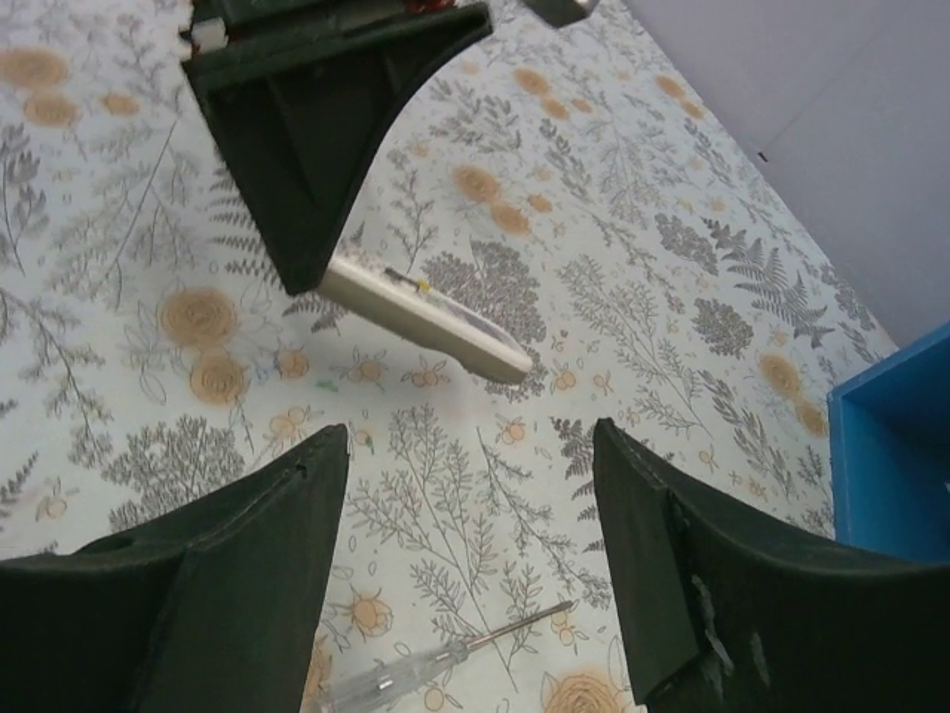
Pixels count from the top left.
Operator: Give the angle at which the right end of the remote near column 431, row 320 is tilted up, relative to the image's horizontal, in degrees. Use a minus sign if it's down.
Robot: -26
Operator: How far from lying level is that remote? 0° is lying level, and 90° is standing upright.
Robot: 15°.
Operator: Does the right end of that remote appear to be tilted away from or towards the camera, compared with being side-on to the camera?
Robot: Away.
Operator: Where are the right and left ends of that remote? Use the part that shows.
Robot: column 532, row 368 and column 326, row 269
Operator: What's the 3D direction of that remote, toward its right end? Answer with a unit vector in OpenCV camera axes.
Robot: [0.82, 0.38, 0.43]
